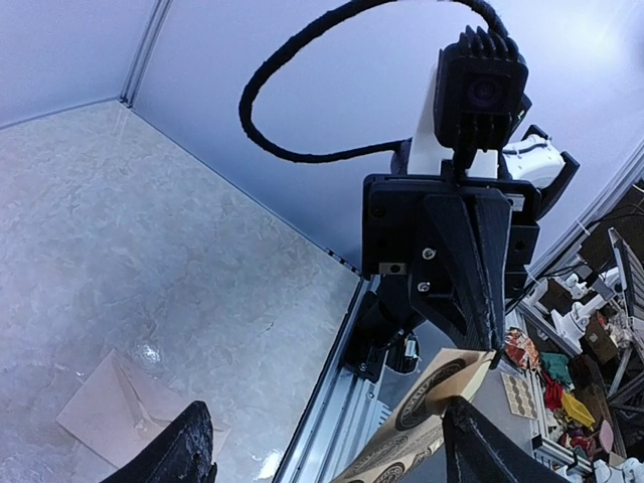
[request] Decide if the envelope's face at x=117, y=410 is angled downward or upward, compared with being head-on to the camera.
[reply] up
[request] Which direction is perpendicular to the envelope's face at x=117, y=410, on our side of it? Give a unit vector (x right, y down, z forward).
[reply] (0.50, -0.69, -0.53)
